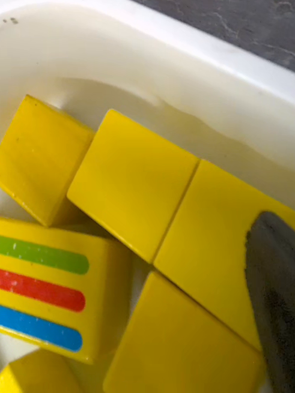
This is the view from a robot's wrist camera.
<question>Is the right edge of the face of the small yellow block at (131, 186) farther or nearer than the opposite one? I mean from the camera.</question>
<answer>nearer</answer>
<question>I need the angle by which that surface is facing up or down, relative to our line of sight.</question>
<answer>up by 8°</answer>
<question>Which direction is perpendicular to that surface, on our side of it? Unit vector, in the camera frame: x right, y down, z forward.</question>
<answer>[-0.17, -0.12, -0.98]</answer>
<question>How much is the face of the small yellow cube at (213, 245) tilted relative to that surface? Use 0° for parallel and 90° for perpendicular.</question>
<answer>5°</answer>
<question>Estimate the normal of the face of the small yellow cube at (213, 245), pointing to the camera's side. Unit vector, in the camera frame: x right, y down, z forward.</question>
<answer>[-0.25, -0.08, -0.97]</answer>
